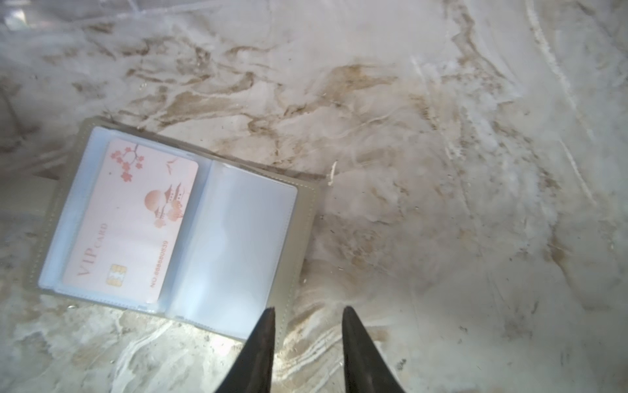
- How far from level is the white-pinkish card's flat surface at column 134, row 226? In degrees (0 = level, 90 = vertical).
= 1°
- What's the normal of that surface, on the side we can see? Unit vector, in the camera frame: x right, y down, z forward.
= (0.17, -0.06, -0.98)
